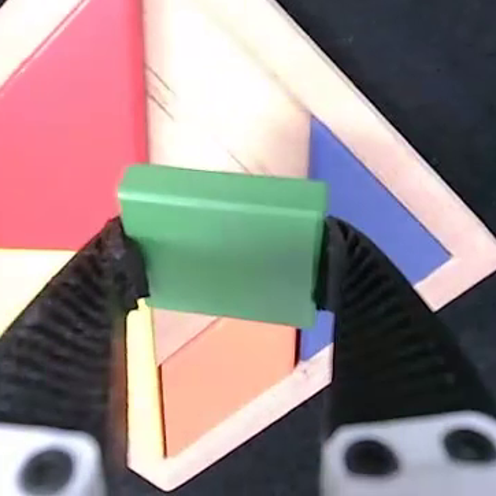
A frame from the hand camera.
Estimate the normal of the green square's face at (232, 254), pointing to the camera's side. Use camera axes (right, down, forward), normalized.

x=-0.17, y=0.66, z=-0.73

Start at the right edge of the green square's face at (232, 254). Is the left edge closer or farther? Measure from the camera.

Farther.

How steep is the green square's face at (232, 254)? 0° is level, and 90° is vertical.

13°.

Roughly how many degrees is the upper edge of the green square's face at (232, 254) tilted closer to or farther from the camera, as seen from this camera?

Closer by 43°.

